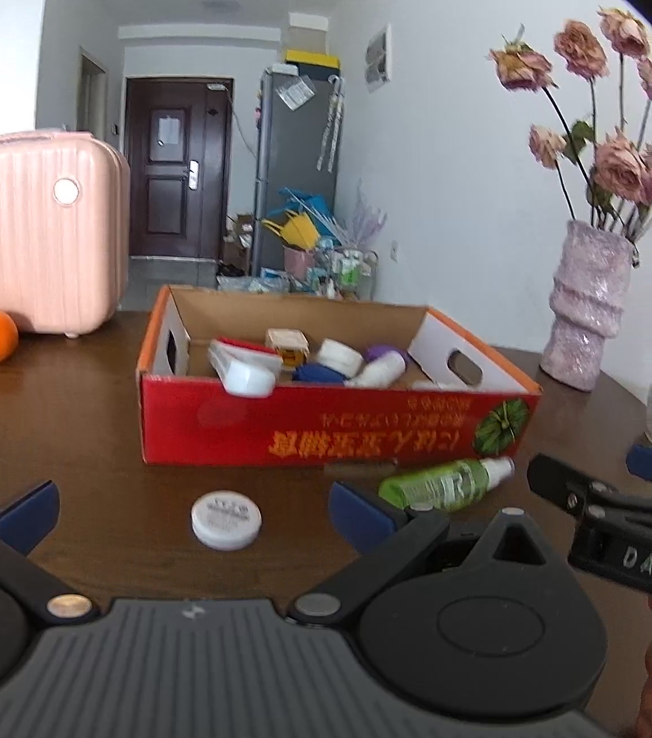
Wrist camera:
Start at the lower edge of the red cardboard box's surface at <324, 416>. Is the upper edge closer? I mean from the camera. yes
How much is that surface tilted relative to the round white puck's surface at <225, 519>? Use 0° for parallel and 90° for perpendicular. 90 deg
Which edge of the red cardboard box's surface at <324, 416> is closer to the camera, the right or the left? left
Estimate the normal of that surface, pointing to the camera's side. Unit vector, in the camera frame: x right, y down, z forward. (0.26, 0.49, -0.83)
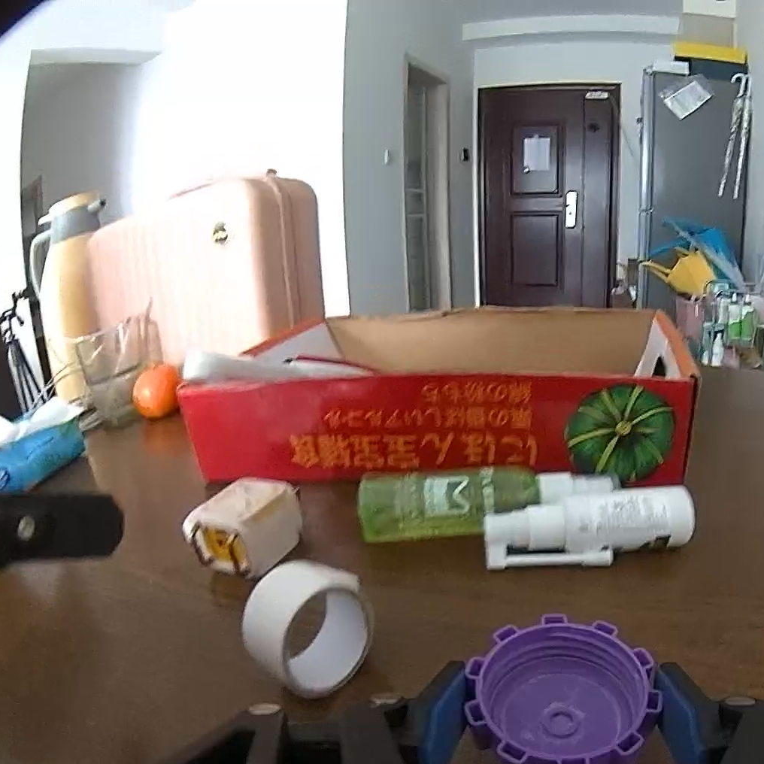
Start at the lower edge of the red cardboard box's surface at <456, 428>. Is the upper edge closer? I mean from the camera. yes
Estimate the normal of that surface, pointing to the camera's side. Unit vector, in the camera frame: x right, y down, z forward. (-0.34, 0.35, -0.87)
